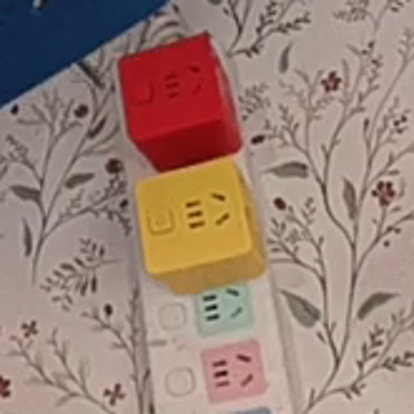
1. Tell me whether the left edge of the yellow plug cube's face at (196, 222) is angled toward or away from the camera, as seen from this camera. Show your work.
Normal (right, down, forward): [-0.22, -0.27, -0.94]
Result: Away
